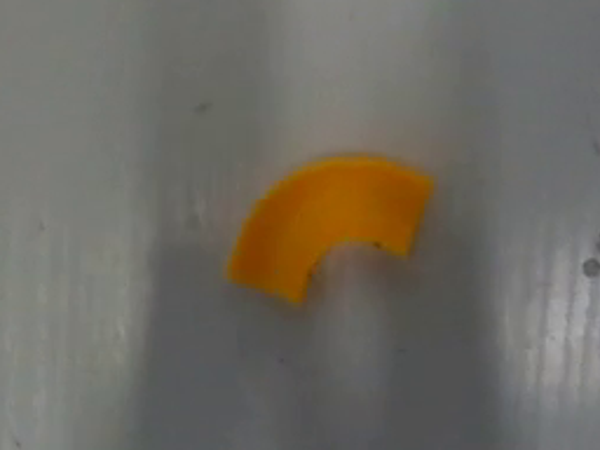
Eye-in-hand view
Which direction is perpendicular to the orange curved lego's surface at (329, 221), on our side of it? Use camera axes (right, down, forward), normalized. x=-0.08, y=0.05, z=-1.00
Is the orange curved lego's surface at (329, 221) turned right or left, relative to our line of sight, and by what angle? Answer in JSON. {"direction": "left", "degrees": 3}
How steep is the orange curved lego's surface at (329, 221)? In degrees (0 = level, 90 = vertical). 1 degree.
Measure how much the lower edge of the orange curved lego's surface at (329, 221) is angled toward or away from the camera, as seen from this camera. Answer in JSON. {"direction": "away", "degrees": 3}
